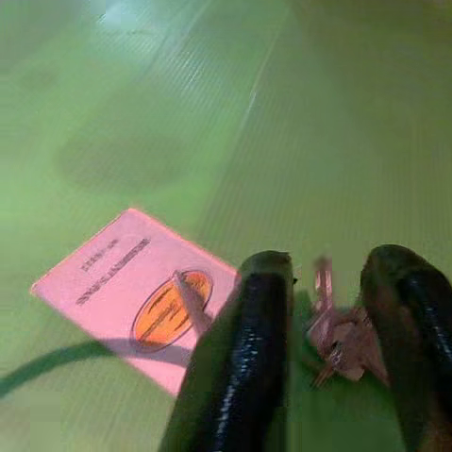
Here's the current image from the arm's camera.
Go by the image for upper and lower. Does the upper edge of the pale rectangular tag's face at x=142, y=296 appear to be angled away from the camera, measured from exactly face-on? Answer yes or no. yes
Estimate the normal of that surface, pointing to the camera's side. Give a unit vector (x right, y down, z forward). (-0.02, -0.57, -0.82)
